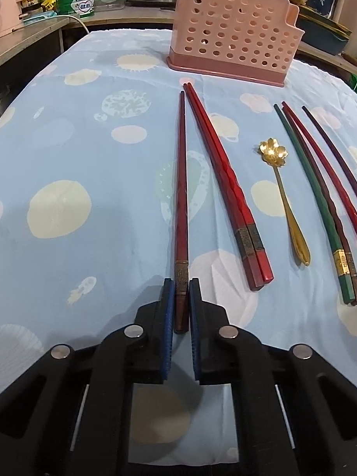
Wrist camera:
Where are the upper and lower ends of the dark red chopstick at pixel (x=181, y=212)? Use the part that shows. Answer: (x=182, y=91) and (x=180, y=333)
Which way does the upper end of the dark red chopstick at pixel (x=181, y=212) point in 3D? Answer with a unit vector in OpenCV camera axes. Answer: (0.01, -0.88, 0.48)
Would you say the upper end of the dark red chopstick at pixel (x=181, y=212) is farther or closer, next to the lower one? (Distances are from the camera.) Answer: Farther.
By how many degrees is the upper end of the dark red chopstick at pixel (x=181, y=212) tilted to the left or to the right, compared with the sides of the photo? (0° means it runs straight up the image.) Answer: 0°.
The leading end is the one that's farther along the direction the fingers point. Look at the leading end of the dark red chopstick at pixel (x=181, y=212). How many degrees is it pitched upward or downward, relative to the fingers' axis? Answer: 43° up.
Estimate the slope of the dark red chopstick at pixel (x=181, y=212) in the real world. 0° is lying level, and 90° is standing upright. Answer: 0°.
